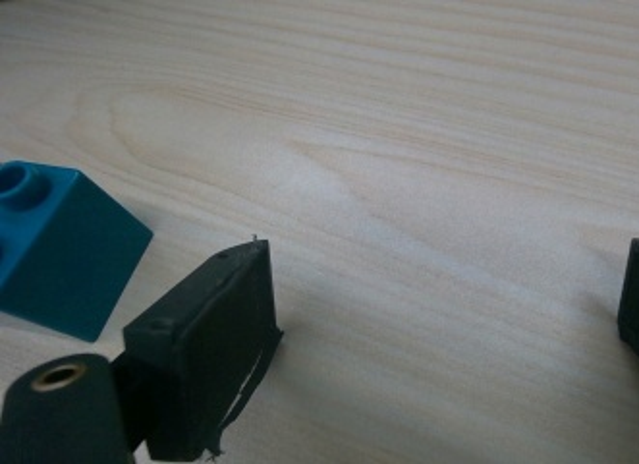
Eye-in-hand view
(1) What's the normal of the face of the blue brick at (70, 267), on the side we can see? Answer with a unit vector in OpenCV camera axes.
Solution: [0.94, 0.16, -0.29]
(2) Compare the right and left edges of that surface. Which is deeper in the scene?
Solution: right
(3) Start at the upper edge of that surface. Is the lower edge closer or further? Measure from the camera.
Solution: further
